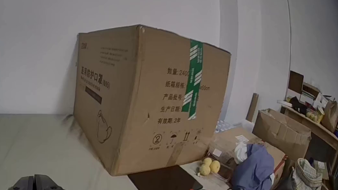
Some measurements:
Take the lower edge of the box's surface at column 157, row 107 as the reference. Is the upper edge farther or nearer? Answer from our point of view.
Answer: nearer
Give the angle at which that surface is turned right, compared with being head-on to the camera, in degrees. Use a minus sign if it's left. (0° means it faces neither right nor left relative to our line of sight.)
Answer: 39
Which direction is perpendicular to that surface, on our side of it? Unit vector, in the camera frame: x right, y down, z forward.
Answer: [0.65, 0.27, -0.71]
